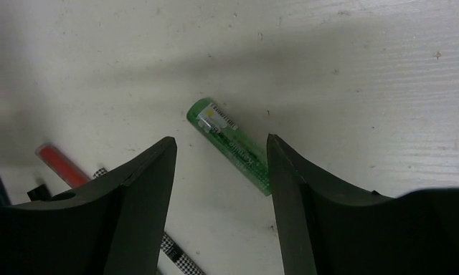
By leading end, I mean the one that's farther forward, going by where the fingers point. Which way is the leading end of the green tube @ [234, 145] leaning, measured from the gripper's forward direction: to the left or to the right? To the left.
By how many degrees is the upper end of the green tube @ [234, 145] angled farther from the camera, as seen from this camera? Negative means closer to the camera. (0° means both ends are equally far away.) -3
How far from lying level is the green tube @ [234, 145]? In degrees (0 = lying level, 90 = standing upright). 0 degrees.
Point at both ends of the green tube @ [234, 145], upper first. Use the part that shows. [194, 103] and [275, 188]
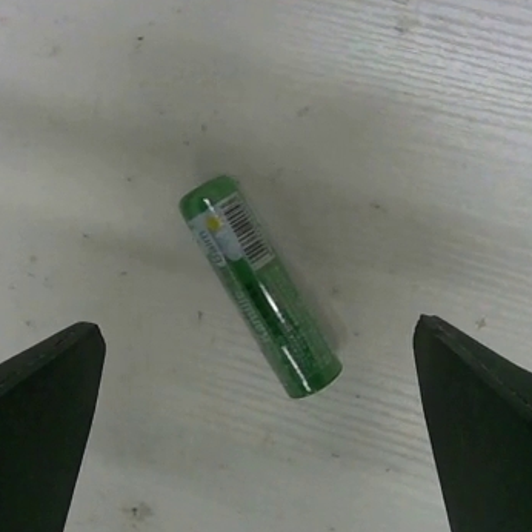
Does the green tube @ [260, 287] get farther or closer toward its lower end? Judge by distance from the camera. Farther.
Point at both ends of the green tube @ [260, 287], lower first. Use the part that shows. [321, 389] and [199, 186]
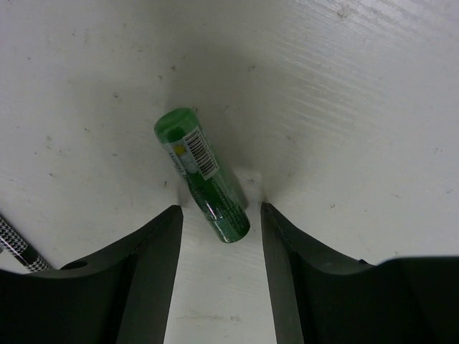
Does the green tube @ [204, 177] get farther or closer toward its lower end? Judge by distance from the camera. Farther.
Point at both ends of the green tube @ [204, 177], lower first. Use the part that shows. [239, 239] and [167, 113]
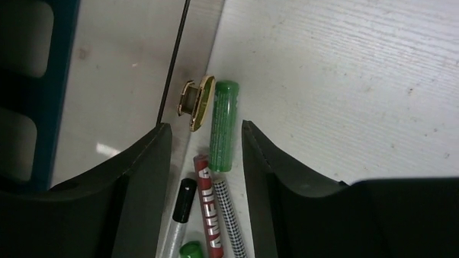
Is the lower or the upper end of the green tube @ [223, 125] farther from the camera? The lower end.
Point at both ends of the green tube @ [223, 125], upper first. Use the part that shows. [227, 80] and [218, 172]
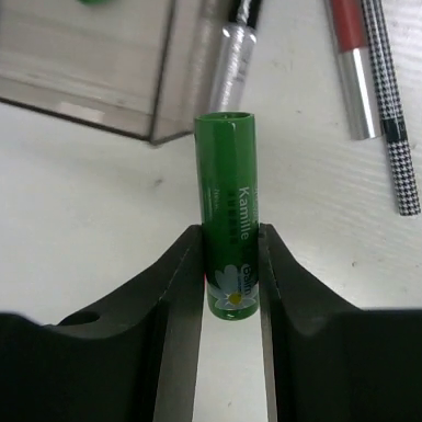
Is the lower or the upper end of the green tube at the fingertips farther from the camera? The lower end.
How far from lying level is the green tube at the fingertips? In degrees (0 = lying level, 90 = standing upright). 6 degrees.
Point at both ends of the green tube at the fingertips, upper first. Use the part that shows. [222, 113] and [235, 319]
